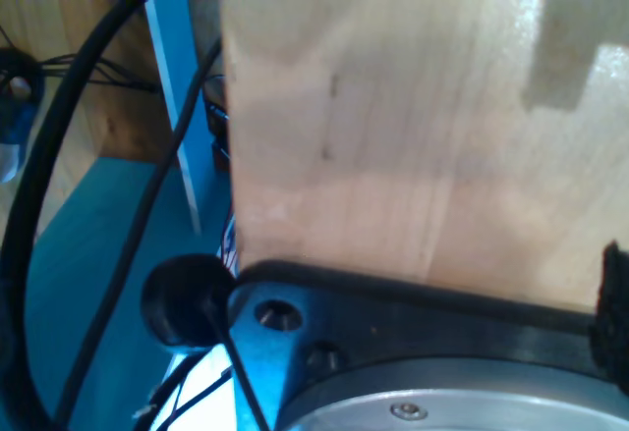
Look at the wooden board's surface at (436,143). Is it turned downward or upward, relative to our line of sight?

downward

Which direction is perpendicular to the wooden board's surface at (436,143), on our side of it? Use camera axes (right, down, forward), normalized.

(-0.17, 0.66, -0.73)

